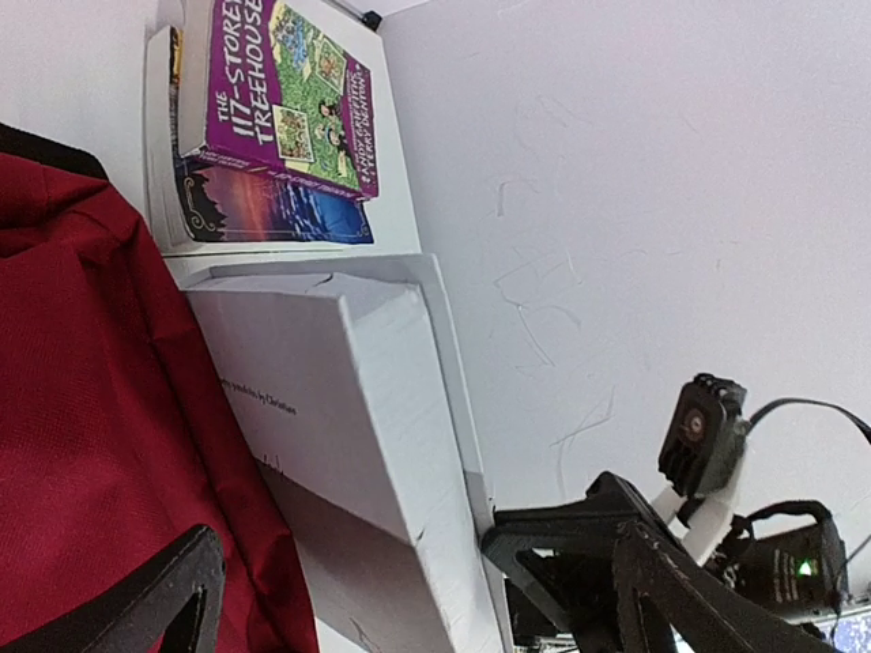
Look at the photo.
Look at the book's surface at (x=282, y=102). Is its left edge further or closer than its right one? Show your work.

Normal (right, down, forward): x=0.93, y=-0.06, z=-0.37
Result: Closer

